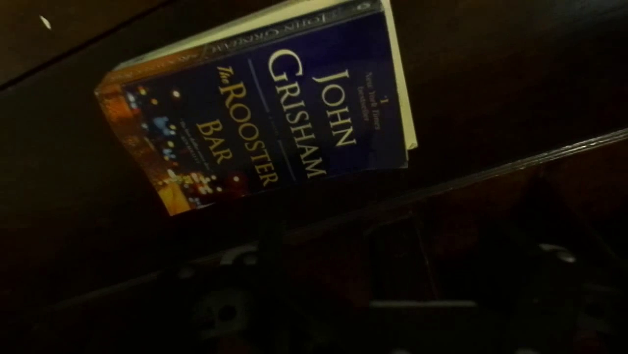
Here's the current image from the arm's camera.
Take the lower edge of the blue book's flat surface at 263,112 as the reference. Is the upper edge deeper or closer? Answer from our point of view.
Closer.
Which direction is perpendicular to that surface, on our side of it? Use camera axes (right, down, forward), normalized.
(0.03, 0.60, -0.80)
